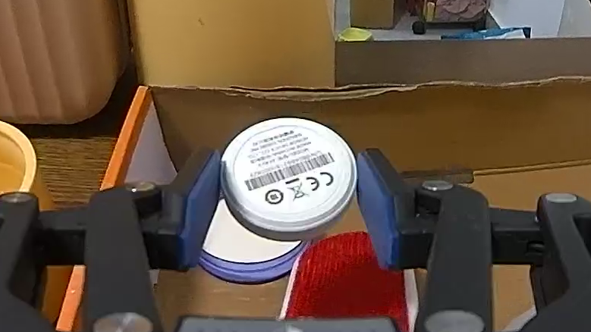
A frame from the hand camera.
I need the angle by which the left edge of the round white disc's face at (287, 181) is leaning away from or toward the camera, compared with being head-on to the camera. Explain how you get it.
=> Normal (right, down, forward): [0.06, -0.58, -0.81]
Result: Toward by 4 deg
